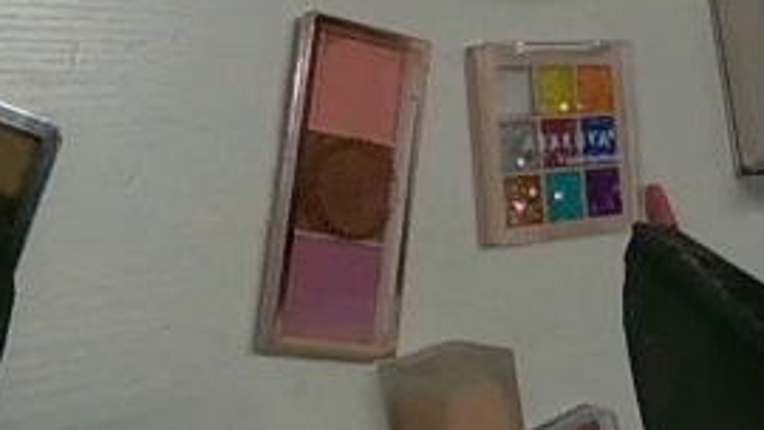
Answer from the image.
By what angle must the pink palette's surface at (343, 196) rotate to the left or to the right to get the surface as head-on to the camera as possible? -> Turn it 31 degrees to the left
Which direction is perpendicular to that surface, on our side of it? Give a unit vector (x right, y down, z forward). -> (0.55, 0.01, -0.83)
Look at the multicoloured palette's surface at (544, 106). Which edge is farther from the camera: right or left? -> The right edge
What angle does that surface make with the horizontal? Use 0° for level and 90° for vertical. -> 1 degree
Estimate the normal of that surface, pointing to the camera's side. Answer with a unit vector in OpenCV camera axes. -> (0.54, 0.00, -0.84)
